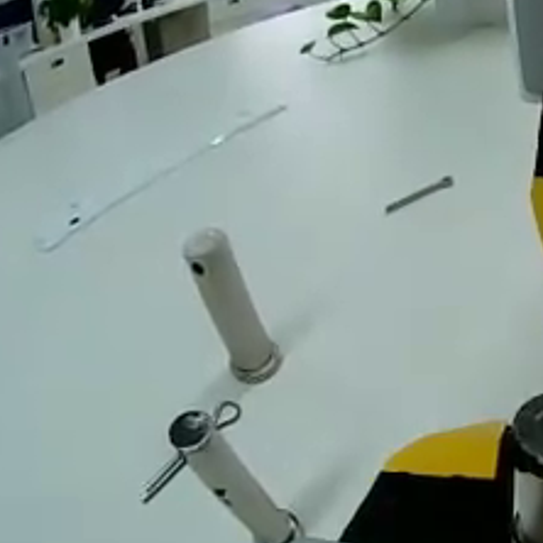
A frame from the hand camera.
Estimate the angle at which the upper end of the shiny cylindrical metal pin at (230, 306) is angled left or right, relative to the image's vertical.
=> Left by 23 degrees.
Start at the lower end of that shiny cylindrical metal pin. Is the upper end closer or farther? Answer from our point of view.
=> Closer.
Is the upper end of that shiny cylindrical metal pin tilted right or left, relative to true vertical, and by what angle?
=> 0 degrees.
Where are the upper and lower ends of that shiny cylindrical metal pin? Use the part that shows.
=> (200, 230) and (264, 379)
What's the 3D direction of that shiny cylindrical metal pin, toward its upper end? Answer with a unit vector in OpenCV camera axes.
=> [-0.28, -0.80, -0.53]
